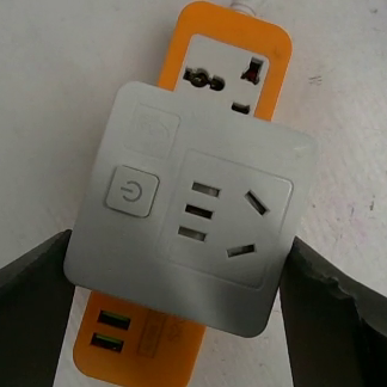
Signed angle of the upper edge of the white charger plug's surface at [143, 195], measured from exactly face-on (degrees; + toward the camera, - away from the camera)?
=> -6
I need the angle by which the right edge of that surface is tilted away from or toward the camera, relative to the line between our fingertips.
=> Away by 2°
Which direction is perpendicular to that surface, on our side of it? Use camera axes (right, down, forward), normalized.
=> [0.02, -0.11, -0.99]
